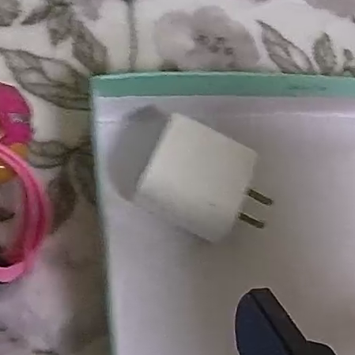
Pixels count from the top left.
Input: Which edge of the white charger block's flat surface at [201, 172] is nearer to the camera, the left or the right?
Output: Left
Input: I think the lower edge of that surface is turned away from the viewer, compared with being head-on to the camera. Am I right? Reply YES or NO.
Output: NO
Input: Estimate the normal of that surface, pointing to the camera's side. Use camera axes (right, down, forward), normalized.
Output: (0.27, -0.37, -0.89)
